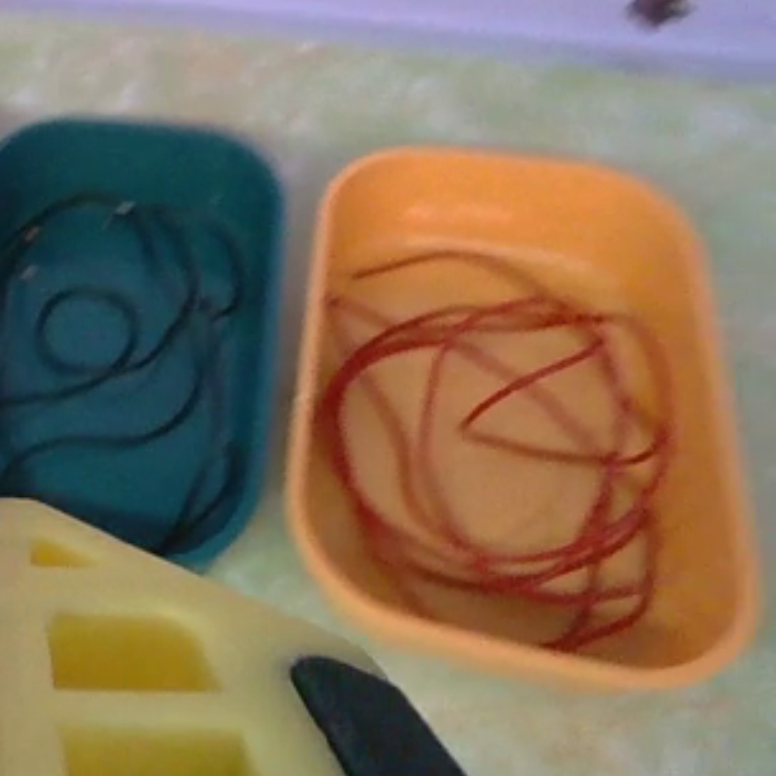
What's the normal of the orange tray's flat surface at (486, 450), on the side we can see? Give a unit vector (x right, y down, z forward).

[0.13, -0.47, -0.87]

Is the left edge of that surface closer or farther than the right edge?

Closer

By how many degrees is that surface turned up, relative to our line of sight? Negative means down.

26

